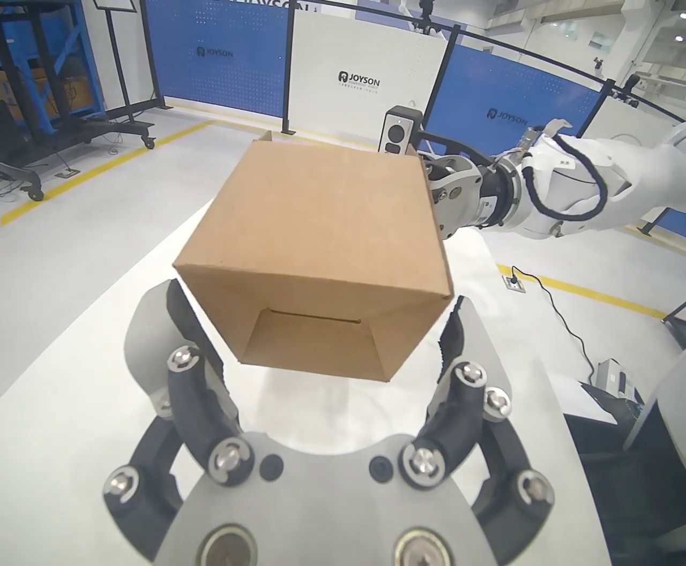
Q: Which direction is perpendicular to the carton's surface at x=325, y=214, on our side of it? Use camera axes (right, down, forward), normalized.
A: (0.12, -0.60, -0.79)
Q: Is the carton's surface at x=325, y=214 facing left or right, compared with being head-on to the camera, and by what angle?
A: right by 6°
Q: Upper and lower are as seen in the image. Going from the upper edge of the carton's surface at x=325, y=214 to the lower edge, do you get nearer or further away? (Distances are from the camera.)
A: nearer
